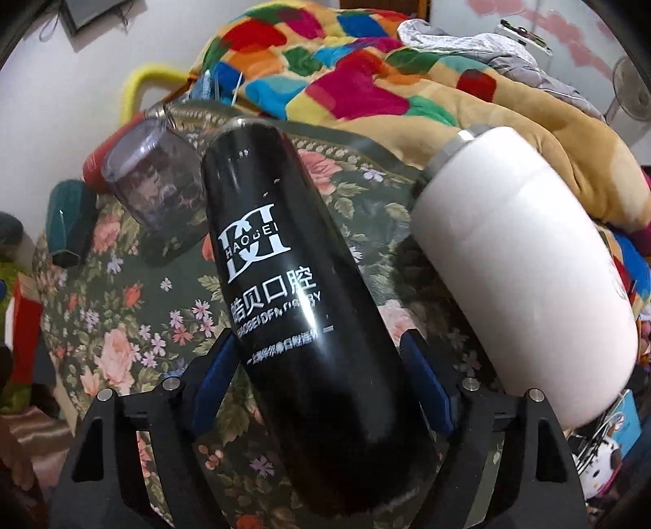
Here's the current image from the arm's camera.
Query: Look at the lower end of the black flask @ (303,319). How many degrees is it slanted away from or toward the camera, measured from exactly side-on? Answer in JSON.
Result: {"direction": "toward", "degrees": 23}
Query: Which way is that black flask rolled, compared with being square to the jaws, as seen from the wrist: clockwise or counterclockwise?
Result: Counterclockwise
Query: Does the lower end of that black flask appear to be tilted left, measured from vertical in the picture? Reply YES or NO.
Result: NO
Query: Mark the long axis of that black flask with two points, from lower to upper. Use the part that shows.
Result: (389,508) and (231,120)
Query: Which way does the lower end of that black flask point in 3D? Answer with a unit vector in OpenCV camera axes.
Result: [0.39, 0.85, -0.34]
